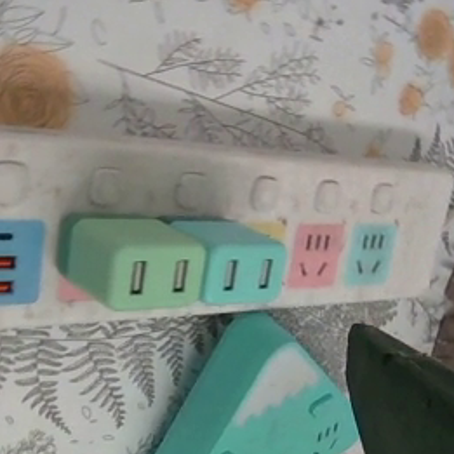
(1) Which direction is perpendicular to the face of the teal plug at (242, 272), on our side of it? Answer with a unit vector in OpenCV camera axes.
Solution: [0.60, 0.27, -0.75]
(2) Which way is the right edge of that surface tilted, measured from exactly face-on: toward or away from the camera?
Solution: away from the camera
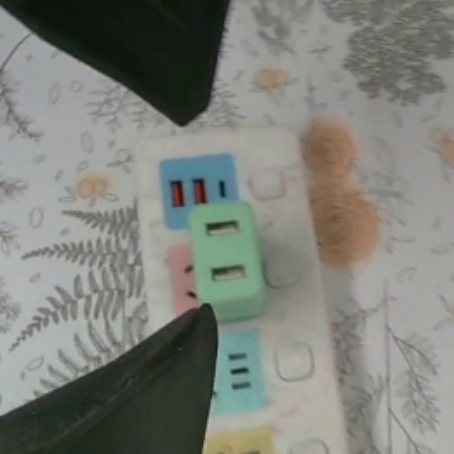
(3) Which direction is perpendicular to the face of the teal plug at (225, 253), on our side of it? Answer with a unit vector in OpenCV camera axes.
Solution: [-0.01, -0.32, -0.95]
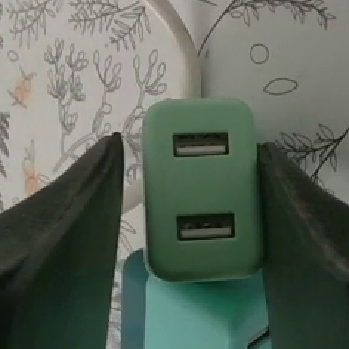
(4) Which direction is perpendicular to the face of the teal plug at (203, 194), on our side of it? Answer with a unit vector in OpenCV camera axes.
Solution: [-0.04, -0.01, -1.00]
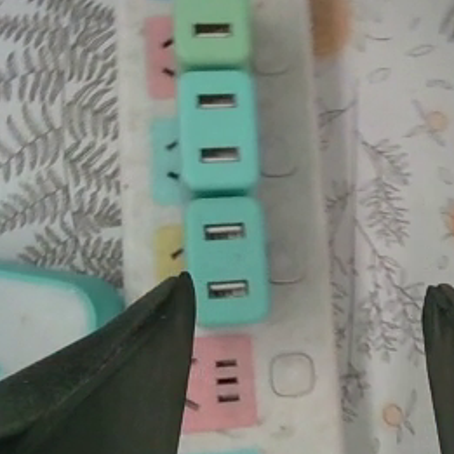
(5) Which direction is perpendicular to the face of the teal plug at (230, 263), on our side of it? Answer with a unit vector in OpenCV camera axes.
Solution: [0.03, -0.12, -0.99]
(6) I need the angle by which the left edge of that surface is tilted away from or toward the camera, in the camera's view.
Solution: 2 degrees toward the camera
